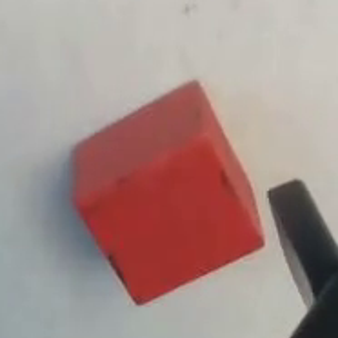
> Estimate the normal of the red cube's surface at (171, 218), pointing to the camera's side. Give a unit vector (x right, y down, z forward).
[0.05, 0.43, -0.90]
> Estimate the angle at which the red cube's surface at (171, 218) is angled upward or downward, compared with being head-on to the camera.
Down by 28 degrees
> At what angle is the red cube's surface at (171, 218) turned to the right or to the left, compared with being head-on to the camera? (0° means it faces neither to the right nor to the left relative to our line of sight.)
Right by 4 degrees
